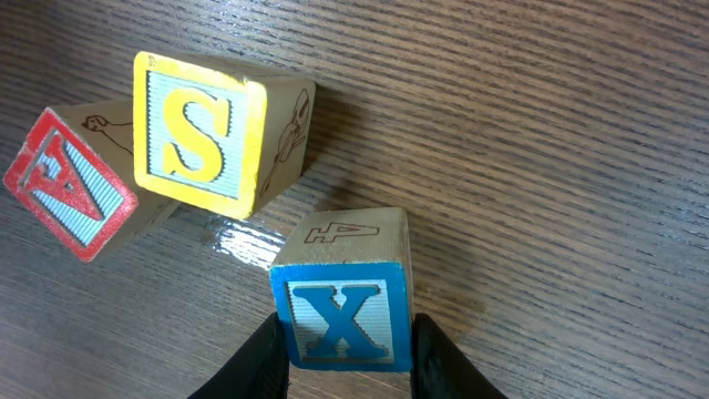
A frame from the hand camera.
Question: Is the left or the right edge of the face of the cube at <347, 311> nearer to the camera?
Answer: right

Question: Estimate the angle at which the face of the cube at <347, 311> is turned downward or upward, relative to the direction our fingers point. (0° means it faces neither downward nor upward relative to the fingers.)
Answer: up by 5°

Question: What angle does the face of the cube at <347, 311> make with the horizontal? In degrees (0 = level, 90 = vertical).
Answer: 3°

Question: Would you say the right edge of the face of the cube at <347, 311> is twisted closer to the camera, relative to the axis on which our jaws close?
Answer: yes

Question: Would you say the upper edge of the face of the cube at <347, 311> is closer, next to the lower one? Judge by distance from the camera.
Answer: yes

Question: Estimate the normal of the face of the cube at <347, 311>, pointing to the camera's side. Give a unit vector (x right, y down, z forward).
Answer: [-0.16, 0.33, -0.93]

